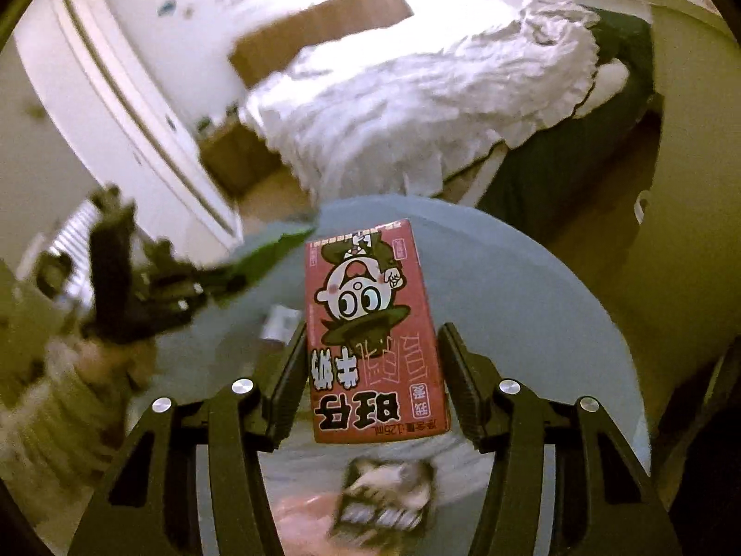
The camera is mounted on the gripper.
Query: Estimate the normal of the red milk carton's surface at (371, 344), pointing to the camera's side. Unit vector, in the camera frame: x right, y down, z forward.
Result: (-0.21, -0.39, -0.90)
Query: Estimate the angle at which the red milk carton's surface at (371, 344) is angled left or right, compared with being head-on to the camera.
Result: Left by 12 degrees.
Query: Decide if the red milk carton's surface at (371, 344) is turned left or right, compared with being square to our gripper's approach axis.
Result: Left.
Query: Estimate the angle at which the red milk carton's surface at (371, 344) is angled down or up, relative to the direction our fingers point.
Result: Up by 41 degrees.
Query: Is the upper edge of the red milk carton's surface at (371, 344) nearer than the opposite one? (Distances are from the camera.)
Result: No.
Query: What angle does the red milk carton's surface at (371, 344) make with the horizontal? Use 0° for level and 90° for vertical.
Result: 16 degrees.
